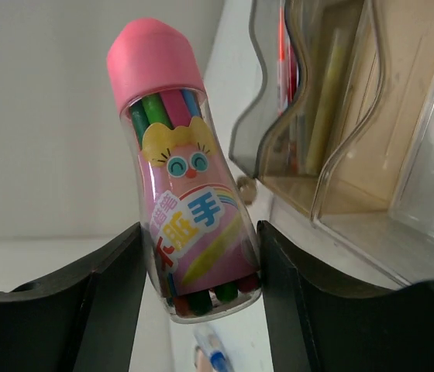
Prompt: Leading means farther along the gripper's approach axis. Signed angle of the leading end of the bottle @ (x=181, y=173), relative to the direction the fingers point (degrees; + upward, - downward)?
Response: 29

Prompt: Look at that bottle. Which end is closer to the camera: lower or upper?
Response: the lower end

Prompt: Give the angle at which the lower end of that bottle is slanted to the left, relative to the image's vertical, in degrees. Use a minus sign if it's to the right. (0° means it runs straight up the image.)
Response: -14

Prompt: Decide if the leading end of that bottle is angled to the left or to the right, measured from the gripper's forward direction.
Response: to the left

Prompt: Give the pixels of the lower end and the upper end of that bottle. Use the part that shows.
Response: (x=217, y=318) and (x=143, y=18)

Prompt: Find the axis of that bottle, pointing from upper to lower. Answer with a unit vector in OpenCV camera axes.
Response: x=0.25, y=0.95, z=-0.19

